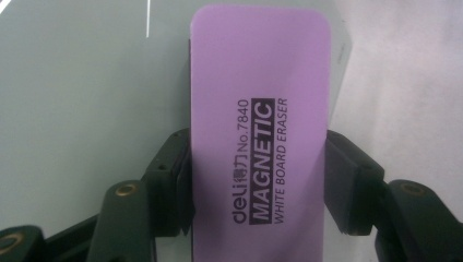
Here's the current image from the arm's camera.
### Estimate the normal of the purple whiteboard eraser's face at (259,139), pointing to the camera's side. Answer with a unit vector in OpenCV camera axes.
[0.07, 0.05, -1.00]

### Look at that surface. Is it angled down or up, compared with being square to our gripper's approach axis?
up

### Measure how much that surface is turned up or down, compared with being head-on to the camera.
5 deg down

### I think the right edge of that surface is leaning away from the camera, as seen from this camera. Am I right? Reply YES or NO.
YES

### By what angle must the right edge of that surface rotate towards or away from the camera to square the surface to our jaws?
turn it 4 deg towards the camera

